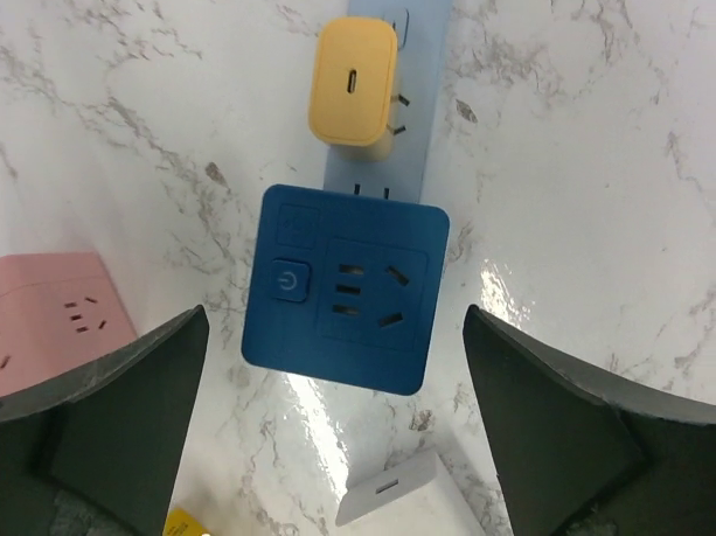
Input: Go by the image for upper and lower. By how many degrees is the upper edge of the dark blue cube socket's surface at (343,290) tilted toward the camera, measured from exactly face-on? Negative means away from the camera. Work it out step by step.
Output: Normal (right, down, forward): x=-0.10, y=0.06, z=-0.99
Result: 6
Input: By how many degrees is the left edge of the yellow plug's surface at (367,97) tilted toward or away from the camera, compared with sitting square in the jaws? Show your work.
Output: Normal (right, down, forward): x=-0.14, y=0.10, z=-0.98
Line between the fingertips: x=1.00, y=-0.01, z=0.04
Result: 11° away from the camera.
